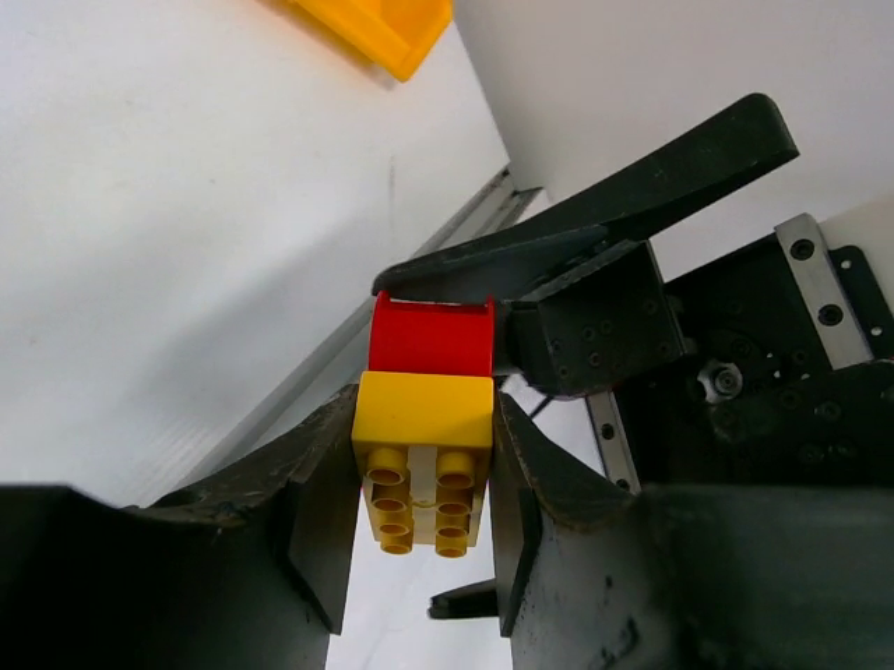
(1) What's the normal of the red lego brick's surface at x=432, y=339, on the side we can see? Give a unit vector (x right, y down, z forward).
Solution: x=0.03, y=-0.27, z=-0.96
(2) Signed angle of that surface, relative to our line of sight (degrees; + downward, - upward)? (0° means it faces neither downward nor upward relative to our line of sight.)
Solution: -15
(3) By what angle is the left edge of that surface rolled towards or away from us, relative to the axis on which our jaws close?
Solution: 2 degrees towards
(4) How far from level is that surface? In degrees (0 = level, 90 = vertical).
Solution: 51 degrees
